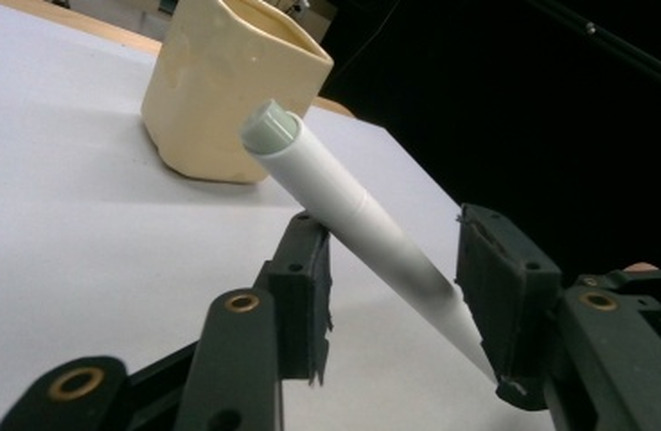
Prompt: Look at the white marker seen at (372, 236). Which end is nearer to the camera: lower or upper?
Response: upper

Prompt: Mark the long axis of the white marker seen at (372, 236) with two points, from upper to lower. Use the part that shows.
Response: (252, 113) and (499, 366)

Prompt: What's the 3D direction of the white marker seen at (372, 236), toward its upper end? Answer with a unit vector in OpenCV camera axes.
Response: x=-0.66, y=-0.65, z=-0.38

